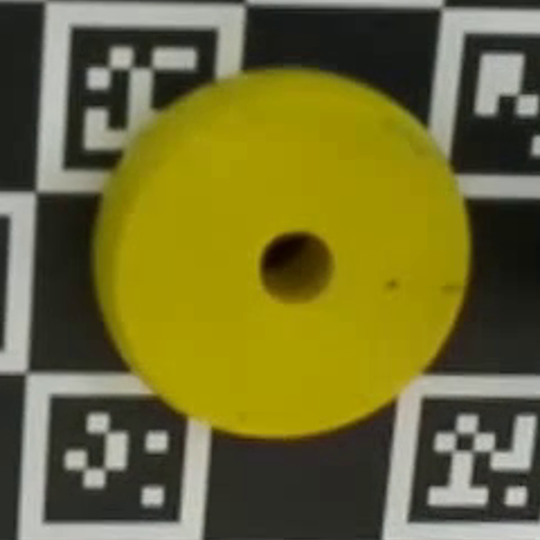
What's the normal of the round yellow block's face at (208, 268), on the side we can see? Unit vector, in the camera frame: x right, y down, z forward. x=0.24, y=0.34, z=-0.91
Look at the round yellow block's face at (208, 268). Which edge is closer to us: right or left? Left
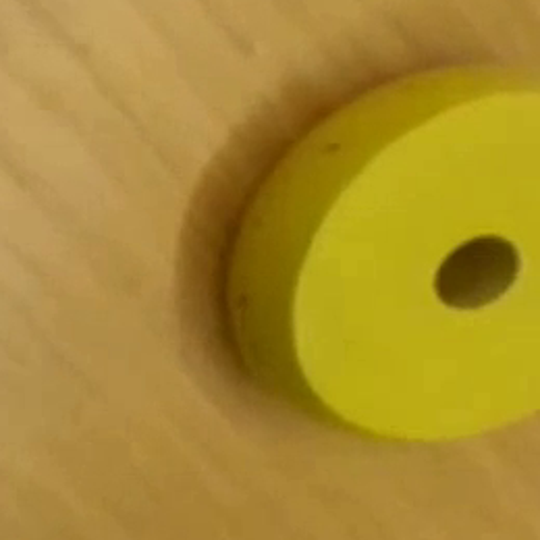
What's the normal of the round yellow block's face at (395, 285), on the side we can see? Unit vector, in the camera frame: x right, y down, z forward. x=0.56, y=0.28, z=-0.78
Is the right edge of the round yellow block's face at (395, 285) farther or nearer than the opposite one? Farther
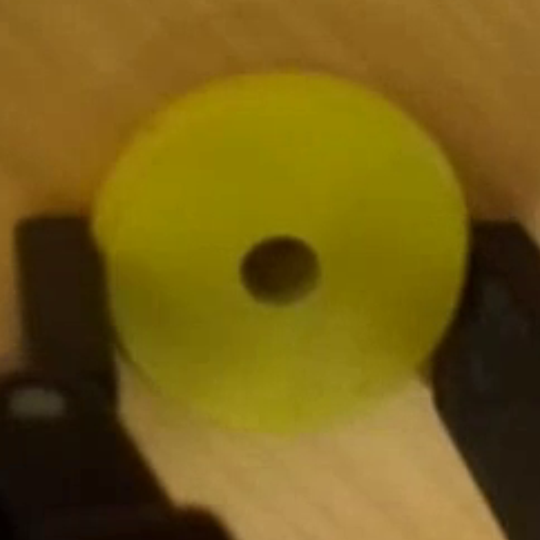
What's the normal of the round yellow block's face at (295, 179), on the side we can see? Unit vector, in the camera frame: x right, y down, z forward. x=0.12, y=0.34, z=-0.93
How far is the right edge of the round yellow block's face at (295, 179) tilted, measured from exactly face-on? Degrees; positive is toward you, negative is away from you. -8
